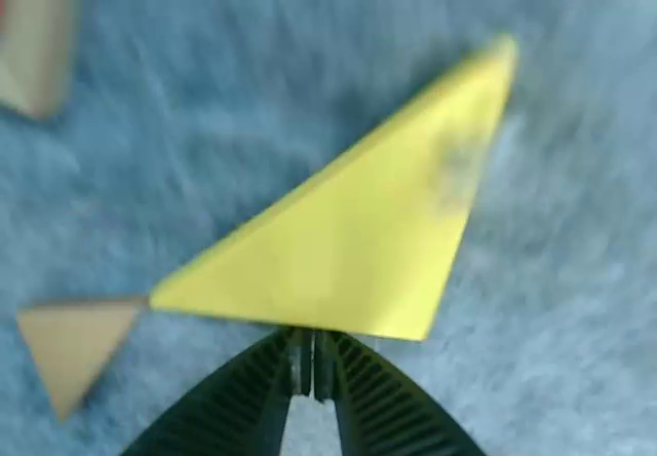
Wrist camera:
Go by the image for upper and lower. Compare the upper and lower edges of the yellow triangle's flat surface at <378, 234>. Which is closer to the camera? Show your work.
Normal (right, down, forward): [-0.05, 0.41, -0.91]
Result: Upper

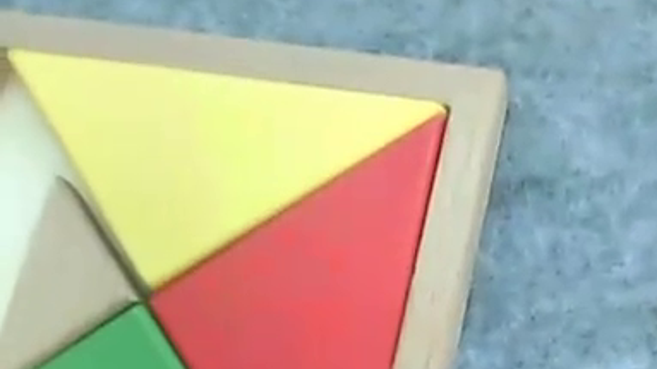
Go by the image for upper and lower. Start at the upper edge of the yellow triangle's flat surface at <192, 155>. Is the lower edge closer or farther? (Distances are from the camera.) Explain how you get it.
Normal (right, down, forward): [-0.28, -0.50, -0.82]
Result: Closer

